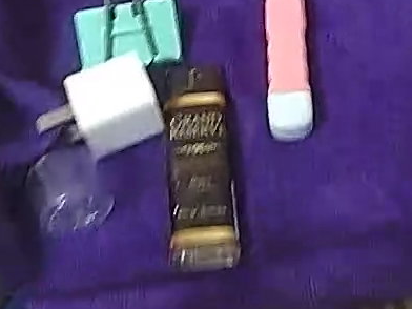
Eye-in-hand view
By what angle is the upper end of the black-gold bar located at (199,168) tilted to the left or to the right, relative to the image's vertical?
To the left by 3 deg.

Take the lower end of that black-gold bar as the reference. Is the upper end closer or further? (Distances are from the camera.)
Further.

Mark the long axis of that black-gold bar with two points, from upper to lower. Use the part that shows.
(196,65) and (205,270)

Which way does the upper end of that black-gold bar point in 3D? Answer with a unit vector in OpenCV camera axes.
x=-0.04, y=-0.85, z=0.52

